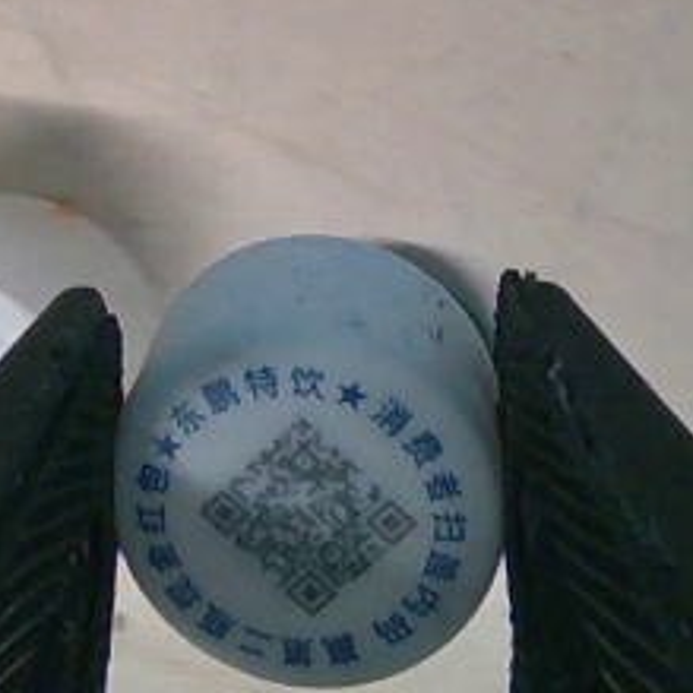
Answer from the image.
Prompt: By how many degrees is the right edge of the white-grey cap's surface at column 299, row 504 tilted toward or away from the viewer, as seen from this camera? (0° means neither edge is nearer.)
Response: 6° toward

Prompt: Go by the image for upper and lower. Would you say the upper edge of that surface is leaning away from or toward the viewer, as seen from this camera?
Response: toward

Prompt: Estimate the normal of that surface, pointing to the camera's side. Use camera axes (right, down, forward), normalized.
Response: x=-0.06, y=0.40, z=-0.91

